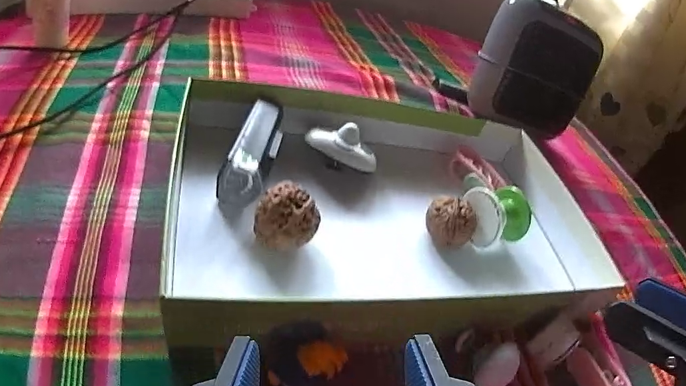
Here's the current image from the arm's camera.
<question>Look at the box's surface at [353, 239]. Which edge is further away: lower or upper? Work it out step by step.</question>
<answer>Normal (right, down, forward): x=0.29, y=-0.71, z=-0.64
Result: Upper</answer>
